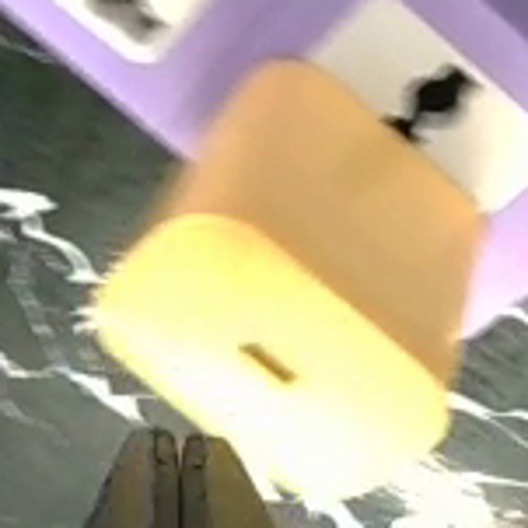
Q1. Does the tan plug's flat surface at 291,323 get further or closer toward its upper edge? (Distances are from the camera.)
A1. Closer

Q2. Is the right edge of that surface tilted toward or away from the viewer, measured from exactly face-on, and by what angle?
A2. 13° toward the viewer

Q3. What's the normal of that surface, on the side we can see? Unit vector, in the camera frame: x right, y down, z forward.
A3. [-0.20, 0.50, -0.84]

